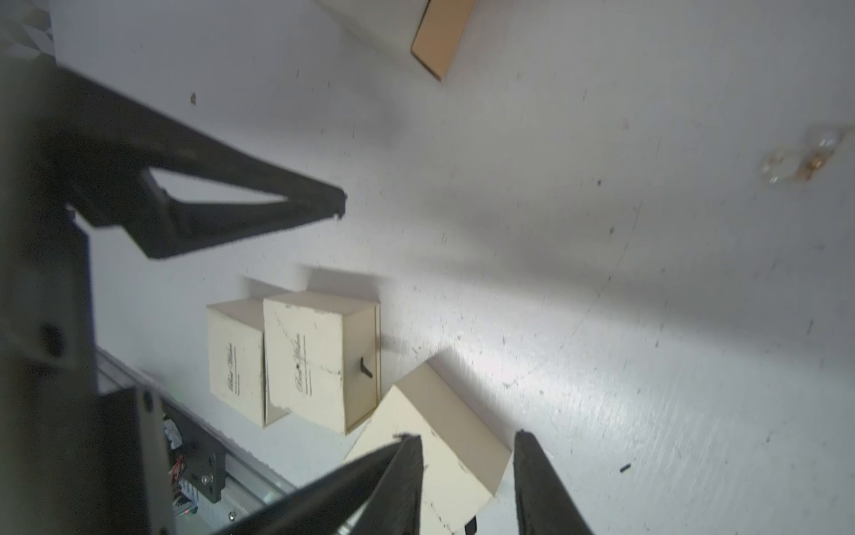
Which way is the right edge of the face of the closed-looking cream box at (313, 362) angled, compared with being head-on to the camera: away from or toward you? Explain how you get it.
Normal (right, down, forward): (-0.44, 0.10, -0.90)
Result: Toward.

